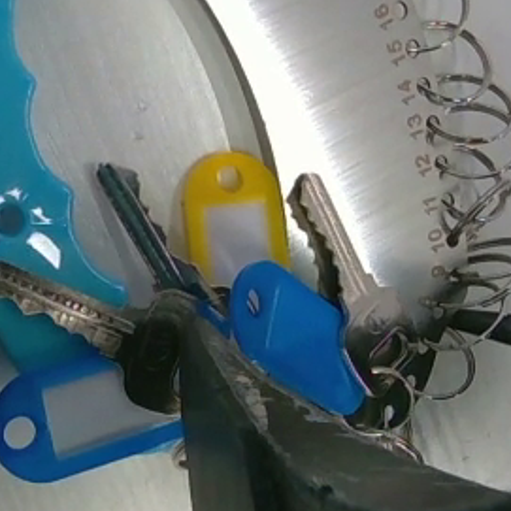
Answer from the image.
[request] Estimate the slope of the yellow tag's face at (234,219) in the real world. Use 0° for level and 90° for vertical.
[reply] 7 deg.
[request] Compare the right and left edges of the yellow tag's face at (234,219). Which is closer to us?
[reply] Left.
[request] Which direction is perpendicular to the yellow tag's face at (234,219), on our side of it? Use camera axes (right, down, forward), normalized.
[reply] x=0.47, y=0.03, z=-0.88
